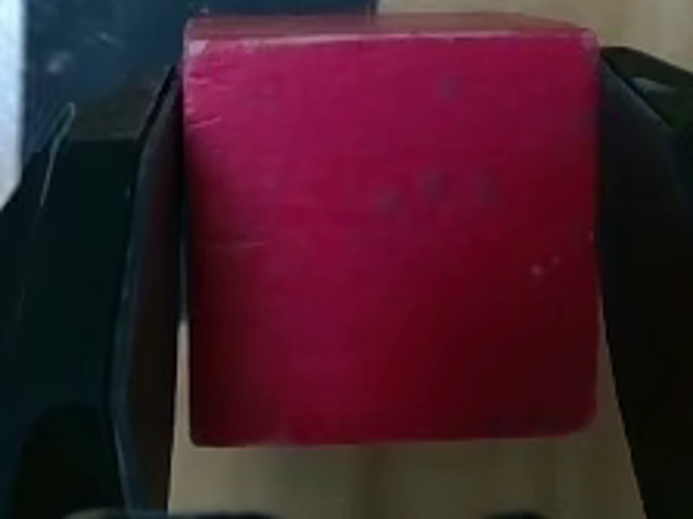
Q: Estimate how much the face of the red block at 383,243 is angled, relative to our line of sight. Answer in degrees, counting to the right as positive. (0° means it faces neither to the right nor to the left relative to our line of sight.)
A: 6
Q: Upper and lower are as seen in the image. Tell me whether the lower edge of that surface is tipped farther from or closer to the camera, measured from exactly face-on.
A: Farther.
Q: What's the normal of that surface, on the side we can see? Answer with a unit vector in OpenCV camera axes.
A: (0.08, 0.22, -0.97)
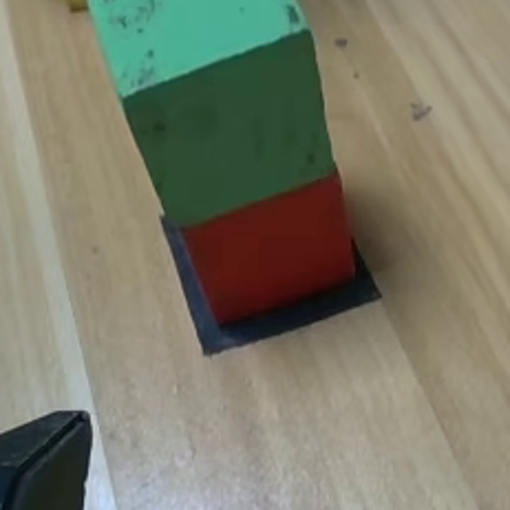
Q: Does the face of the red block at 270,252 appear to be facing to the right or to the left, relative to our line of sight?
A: Right.
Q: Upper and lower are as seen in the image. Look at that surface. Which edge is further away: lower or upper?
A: Lower.
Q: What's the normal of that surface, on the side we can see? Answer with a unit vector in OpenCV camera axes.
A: (0.26, 0.65, -0.71)
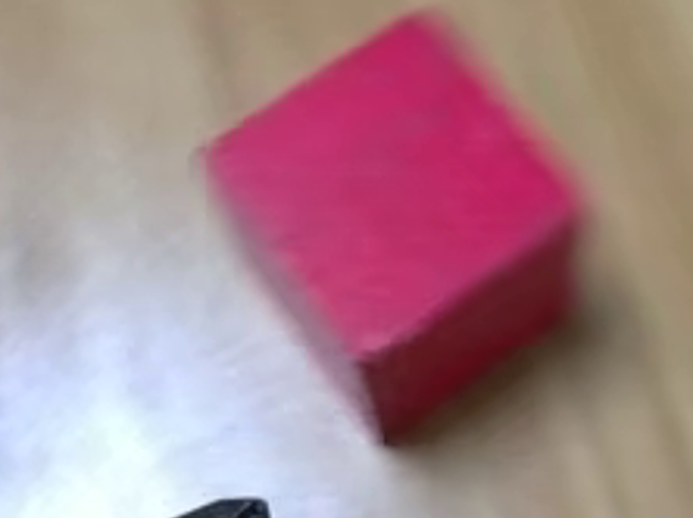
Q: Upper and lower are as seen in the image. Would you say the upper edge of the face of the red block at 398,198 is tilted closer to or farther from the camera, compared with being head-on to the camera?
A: Farther.
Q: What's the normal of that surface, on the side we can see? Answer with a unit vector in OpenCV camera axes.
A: (-0.10, -0.41, -0.91)
